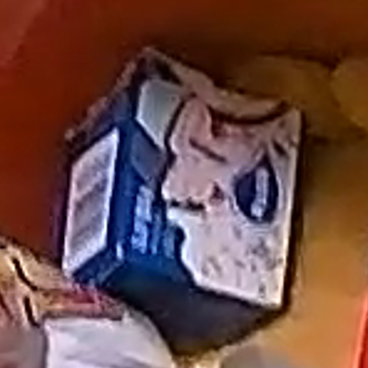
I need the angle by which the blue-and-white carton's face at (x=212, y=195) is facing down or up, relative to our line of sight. up by 22°
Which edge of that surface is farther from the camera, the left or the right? right
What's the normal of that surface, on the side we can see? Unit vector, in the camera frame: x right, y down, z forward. x=0.43, y=-0.34, z=-0.84
